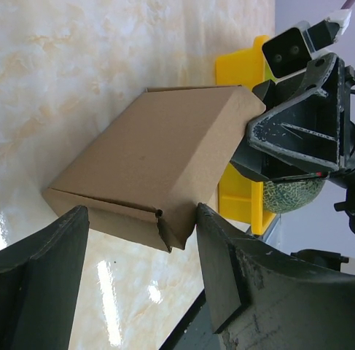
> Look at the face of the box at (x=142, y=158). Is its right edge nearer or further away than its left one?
Nearer
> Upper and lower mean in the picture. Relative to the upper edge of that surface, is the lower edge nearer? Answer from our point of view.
Yep
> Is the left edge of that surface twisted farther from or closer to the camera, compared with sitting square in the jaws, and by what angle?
Farther by 20°
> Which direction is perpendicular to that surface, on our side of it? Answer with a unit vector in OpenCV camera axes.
(-0.28, -0.73, -0.62)
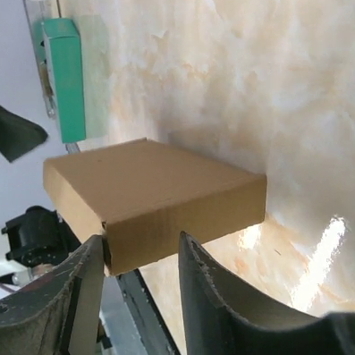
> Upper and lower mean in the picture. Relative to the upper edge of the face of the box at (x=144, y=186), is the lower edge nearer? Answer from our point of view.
Yep
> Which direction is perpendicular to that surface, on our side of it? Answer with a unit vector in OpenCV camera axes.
(-0.07, -0.94, -0.33)
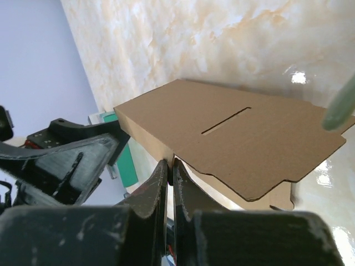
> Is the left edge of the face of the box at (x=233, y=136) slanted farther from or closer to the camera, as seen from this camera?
Farther
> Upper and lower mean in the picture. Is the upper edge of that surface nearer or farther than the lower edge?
Farther
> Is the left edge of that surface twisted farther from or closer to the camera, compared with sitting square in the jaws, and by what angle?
Farther by 14°
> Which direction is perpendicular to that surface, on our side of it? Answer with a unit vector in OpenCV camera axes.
(-0.22, -0.84, -0.50)
